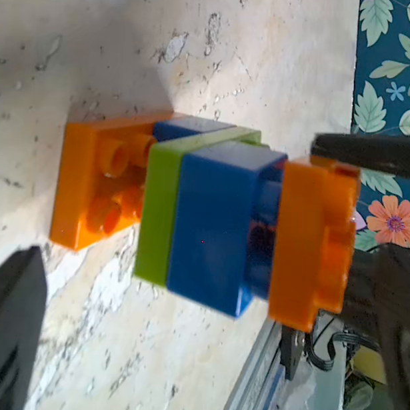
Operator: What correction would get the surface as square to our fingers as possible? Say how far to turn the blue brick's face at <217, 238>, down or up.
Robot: turn it down by 34 degrees
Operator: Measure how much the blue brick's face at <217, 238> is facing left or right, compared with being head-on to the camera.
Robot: left by 21 degrees
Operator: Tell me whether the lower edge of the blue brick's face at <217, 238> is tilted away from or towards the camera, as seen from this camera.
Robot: away from the camera
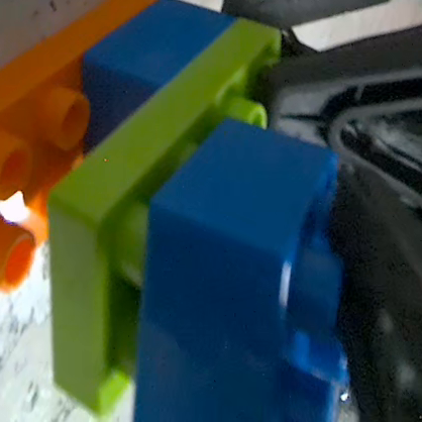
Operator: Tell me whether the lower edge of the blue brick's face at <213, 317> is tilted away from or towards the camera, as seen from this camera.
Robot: away from the camera
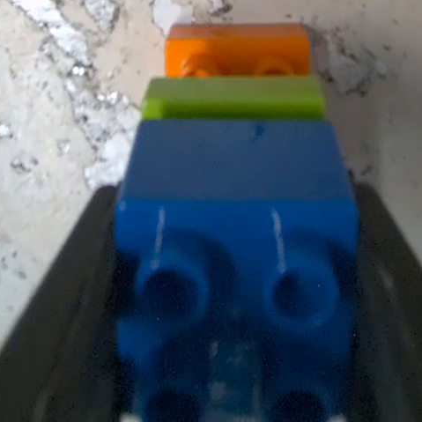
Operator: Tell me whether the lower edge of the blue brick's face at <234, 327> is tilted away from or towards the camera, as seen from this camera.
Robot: away from the camera
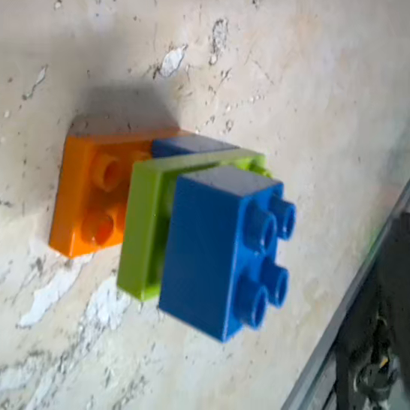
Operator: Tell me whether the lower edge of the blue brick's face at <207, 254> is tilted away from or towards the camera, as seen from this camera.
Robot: away from the camera
